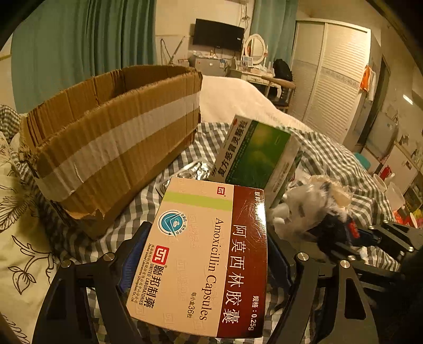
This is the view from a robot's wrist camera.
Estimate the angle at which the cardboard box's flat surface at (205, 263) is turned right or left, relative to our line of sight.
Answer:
2° right.
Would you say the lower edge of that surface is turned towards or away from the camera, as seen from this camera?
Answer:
Towards.
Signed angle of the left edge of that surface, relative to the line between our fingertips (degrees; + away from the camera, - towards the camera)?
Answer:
-1
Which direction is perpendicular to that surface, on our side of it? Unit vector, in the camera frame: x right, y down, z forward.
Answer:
[0.06, -0.77, -0.63]
